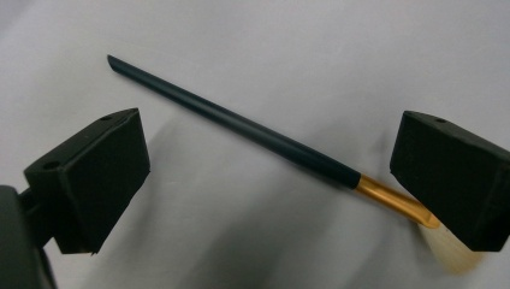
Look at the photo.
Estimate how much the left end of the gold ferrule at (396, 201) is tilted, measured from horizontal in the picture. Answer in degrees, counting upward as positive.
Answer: 28
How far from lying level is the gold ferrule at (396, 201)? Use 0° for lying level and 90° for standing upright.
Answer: 2°.
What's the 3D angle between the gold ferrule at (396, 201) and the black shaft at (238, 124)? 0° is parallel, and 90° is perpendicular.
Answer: 3°.
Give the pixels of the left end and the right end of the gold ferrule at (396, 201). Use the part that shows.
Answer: (358, 181) and (439, 224)
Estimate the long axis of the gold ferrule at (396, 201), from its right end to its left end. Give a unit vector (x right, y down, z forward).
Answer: [-0.88, -0.47, 0.03]
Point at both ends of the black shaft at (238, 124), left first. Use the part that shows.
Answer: (106, 60) and (358, 182)
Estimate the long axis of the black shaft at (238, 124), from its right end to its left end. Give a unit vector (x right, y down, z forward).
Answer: [-0.90, -0.44, 0.00]
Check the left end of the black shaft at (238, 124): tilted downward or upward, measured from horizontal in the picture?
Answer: Up.
